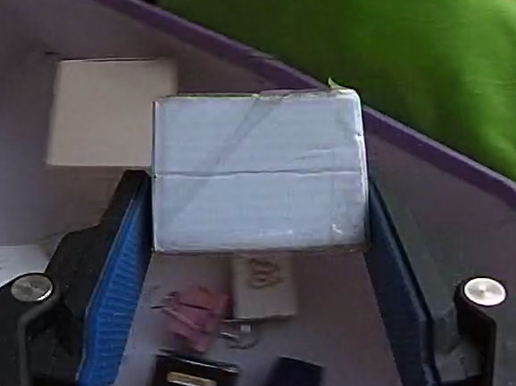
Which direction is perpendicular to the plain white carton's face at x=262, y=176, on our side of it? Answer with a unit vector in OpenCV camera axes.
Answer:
x=0.11, y=-0.15, z=-0.98
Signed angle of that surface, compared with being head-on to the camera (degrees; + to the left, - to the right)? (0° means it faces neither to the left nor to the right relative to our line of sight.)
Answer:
-7
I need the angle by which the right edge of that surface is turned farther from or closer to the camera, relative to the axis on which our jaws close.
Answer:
farther from the camera by 5°
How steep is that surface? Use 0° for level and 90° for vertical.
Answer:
10°
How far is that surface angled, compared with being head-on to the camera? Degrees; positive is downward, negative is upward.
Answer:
-10
